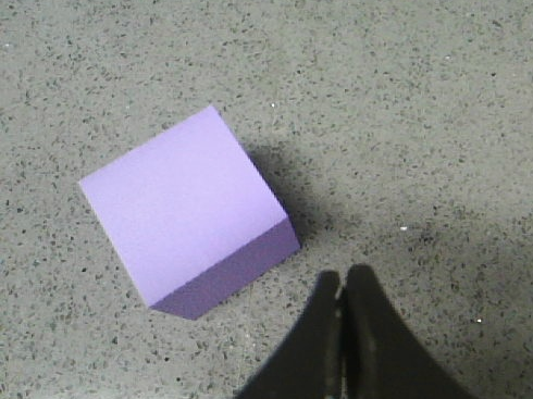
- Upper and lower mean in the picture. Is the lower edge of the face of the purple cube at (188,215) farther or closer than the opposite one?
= closer
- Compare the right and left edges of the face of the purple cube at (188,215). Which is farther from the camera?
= left
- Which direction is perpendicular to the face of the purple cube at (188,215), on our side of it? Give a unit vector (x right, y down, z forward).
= (-0.13, -0.28, -0.95)
